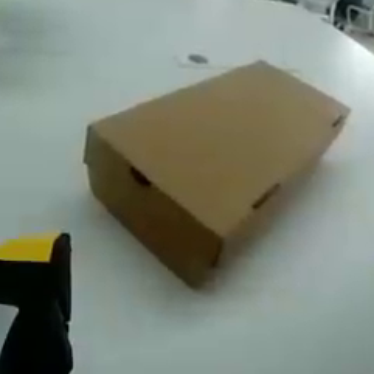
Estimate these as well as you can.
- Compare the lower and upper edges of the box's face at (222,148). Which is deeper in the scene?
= The upper edge
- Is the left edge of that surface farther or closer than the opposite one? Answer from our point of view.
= Closer
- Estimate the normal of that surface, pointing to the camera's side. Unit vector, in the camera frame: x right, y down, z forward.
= (0.16, -0.67, -0.72)
